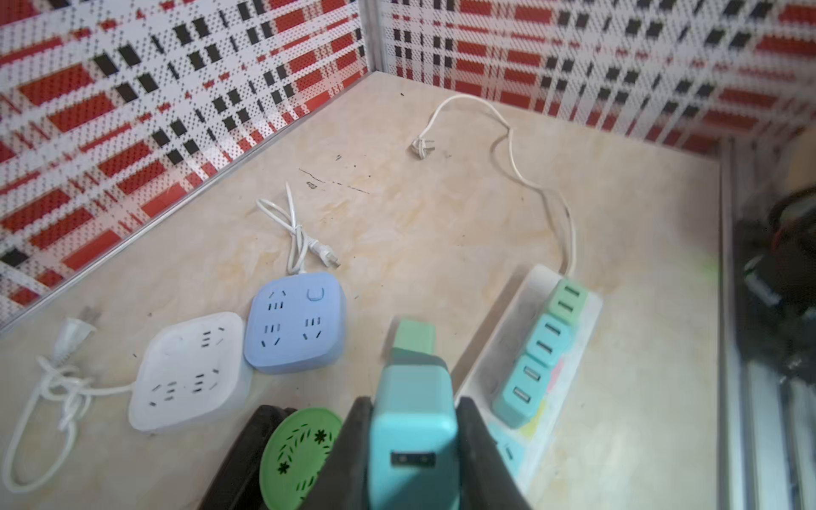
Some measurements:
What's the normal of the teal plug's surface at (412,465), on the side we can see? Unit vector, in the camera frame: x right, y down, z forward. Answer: [-0.08, -0.06, -0.99]
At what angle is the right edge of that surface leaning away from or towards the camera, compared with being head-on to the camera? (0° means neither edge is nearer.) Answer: Towards by 5 degrees.
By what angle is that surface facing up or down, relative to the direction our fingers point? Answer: Up by 31 degrees.
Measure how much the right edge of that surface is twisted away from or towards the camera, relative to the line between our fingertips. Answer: Towards by 4 degrees.
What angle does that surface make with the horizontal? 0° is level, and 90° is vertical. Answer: 33 degrees.
